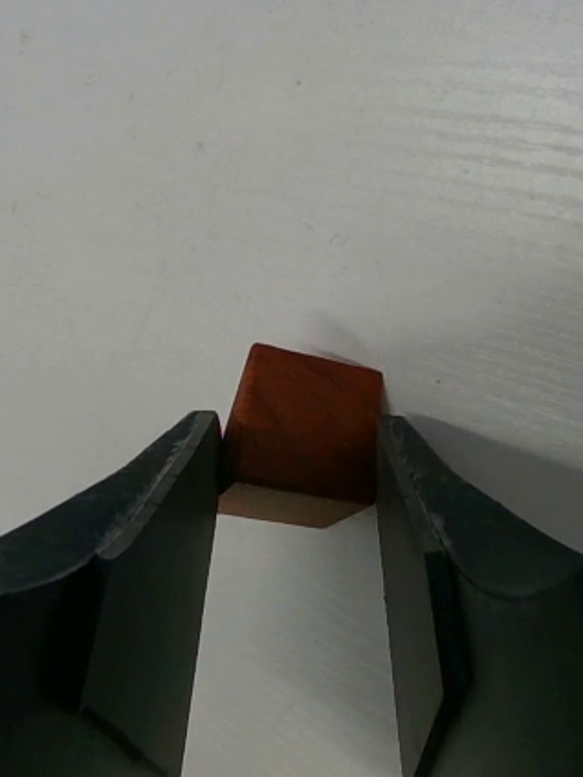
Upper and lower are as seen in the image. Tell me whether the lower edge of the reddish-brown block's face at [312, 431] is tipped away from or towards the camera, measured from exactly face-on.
towards the camera
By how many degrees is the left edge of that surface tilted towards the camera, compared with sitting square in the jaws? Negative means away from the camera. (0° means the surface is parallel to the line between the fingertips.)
14
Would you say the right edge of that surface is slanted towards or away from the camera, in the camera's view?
away from the camera
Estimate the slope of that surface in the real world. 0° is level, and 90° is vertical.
51°
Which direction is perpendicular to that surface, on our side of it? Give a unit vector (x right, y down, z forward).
x=0.20, y=-0.26, z=-0.94
